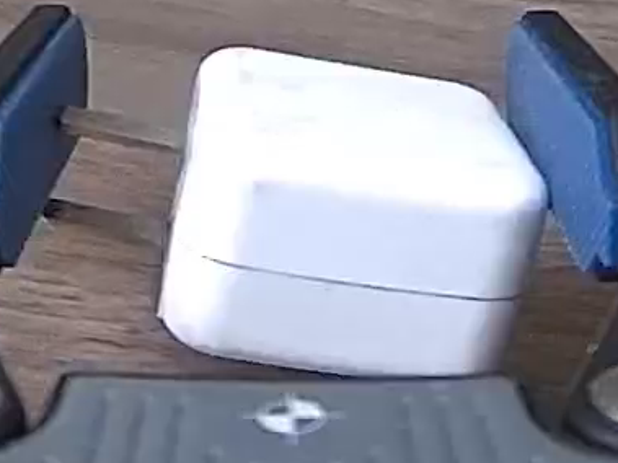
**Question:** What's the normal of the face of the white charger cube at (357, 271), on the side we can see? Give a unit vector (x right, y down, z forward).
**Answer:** (-0.05, 0.44, -0.90)

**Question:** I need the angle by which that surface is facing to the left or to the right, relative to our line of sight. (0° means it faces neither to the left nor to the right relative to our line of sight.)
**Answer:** 1° left.

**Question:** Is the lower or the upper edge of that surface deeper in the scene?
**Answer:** Lower.

